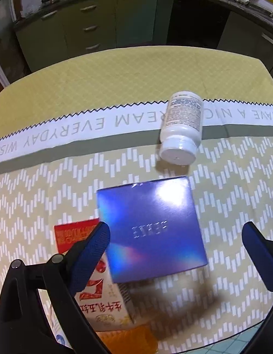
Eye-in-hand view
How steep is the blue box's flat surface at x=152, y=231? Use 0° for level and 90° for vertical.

2 deg

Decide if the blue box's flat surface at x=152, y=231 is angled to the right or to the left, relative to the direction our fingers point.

to the right

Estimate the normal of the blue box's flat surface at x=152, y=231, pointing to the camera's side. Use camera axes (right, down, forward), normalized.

[-0.08, -0.29, -0.95]

